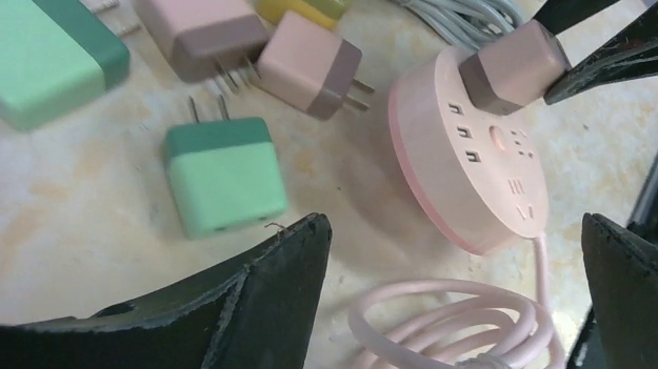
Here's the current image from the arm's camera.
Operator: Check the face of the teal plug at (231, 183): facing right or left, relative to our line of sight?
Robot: right
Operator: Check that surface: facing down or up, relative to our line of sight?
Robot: up
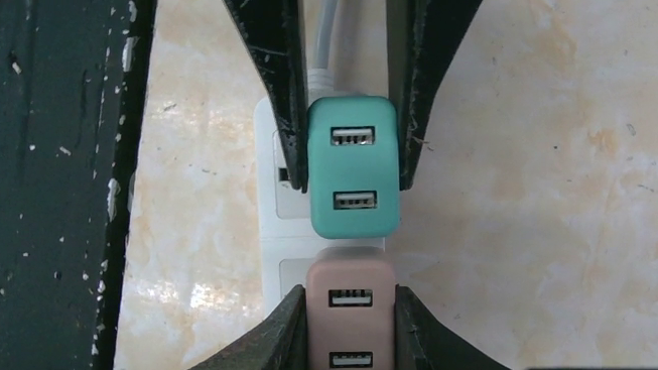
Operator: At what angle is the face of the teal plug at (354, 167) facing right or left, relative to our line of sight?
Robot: 0°
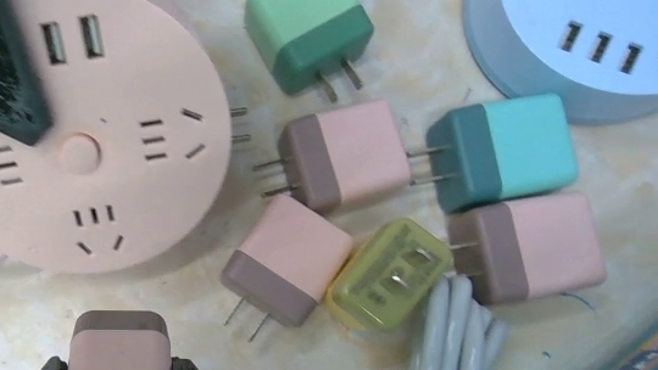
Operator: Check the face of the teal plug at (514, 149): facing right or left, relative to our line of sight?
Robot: right
